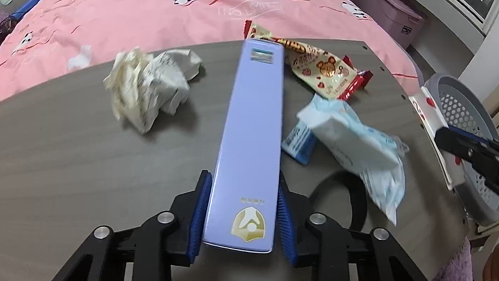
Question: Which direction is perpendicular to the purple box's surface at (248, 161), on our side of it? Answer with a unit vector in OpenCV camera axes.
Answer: (0.12, -0.51, -0.85)

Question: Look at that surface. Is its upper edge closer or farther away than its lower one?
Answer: farther away

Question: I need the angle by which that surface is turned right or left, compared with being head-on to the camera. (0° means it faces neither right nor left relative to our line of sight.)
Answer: right by 7°

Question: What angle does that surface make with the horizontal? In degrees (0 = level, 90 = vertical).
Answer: 1°

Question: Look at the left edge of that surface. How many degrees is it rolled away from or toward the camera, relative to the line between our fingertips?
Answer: toward by 4°

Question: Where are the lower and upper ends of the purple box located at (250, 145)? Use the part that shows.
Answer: (238, 250) and (261, 40)

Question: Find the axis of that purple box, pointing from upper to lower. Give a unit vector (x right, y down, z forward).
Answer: (-0.10, 0.85, -0.52)

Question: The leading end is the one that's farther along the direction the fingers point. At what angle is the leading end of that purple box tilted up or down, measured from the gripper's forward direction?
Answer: up by 40°

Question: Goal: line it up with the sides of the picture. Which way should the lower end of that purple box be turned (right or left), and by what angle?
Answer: turn it right by 6°

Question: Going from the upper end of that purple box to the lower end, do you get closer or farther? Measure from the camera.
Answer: closer

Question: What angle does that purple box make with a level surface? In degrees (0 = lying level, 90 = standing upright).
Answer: 1°

